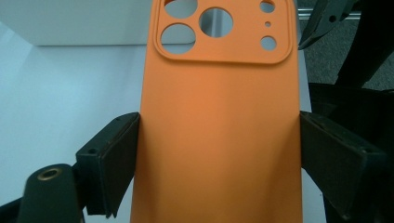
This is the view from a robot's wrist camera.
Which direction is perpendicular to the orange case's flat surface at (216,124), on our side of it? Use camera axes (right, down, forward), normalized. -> [-0.02, -0.16, -0.99]
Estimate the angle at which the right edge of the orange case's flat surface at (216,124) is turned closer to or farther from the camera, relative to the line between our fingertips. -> closer to the camera by 1 degree
